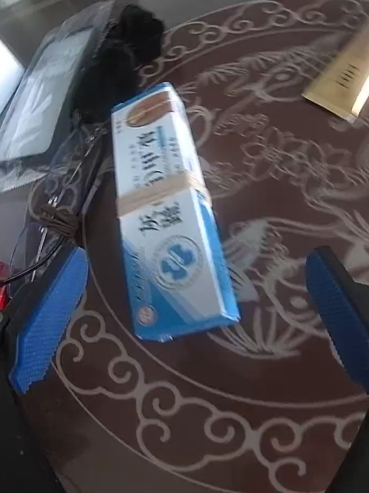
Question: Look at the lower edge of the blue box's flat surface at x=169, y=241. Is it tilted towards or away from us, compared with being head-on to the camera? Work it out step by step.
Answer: Normal (right, down, forward): (-0.39, -0.26, -0.88)
Result: Towards.

